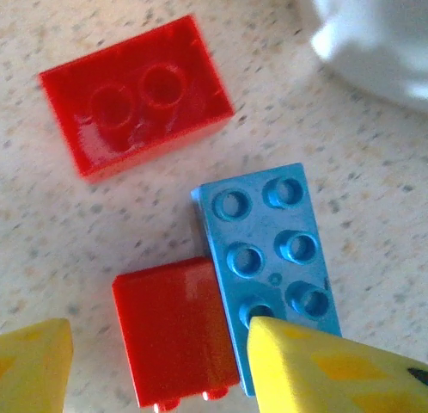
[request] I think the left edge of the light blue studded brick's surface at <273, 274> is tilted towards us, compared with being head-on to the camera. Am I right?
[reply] Yes.
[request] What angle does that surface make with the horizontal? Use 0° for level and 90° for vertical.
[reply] 3 degrees.
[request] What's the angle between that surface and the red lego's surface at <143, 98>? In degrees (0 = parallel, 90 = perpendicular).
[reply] 3 degrees.
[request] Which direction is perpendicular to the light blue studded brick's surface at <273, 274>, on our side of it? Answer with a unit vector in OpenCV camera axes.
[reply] x=0.15, y=-0.05, z=-0.99
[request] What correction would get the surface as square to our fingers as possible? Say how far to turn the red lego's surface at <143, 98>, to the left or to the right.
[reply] Turn it to the left by 3 degrees.
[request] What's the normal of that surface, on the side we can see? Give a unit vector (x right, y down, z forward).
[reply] x=0.21, y=-0.05, z=-0.98
